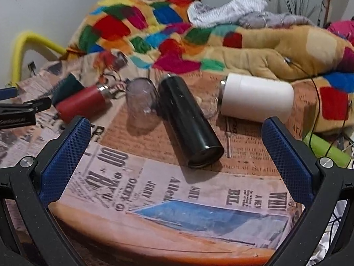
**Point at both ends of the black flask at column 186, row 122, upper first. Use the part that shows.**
column 162, row 78 and column 210, row 165

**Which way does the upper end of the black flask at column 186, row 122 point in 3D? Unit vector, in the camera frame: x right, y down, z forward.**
[-0.34, -0.72, 0.60]

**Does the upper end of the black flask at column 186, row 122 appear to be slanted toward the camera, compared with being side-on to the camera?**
nope

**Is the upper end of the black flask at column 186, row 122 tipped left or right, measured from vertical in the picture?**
left

